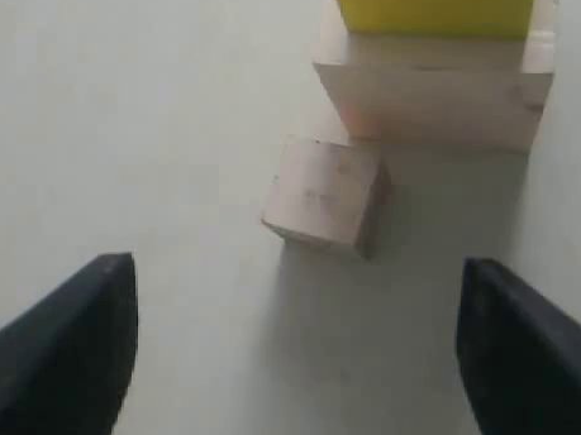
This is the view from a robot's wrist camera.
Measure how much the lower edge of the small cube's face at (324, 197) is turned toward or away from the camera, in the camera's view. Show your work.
Normal (right, down, forward): (-0.26, -0.23, -0.94)
Result: Toward by 15°.
